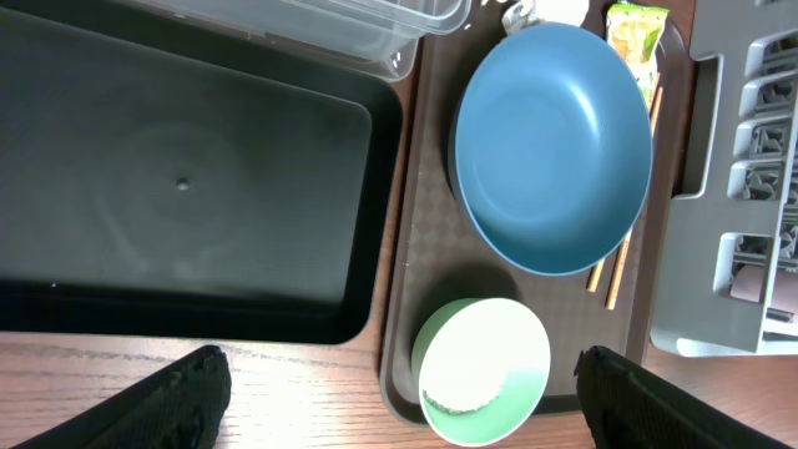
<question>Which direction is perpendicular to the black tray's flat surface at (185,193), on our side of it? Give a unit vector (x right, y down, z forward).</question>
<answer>[0.35, 0.07, -0.94]</answer>
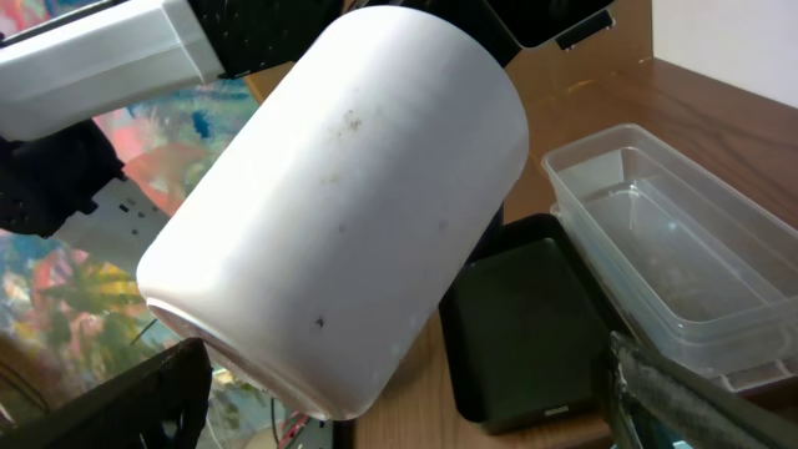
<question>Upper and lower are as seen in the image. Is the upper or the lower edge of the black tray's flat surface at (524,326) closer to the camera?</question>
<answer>the lower edge</answer>
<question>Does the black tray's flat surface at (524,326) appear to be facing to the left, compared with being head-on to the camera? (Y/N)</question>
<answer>Y</answer>
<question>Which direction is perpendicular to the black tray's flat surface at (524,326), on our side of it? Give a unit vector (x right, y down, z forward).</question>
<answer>[-0.38, -0.74, -0.56]</answer>
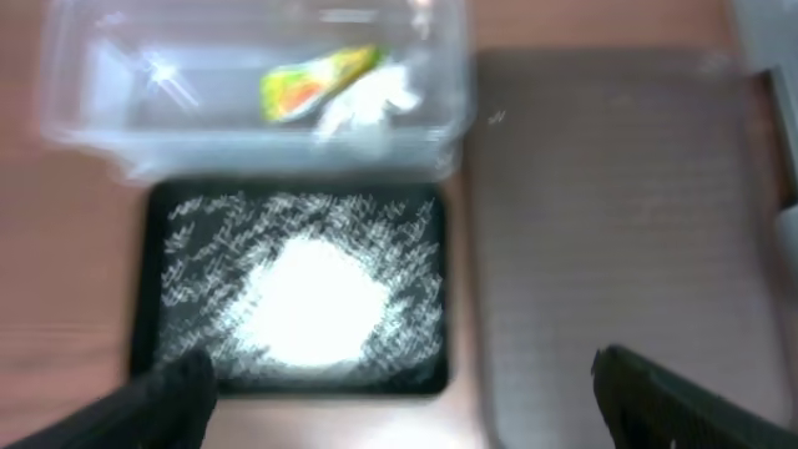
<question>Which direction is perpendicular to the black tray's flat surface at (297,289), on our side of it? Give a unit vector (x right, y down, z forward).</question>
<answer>[0.01, -0.19, -0.98]</answer>
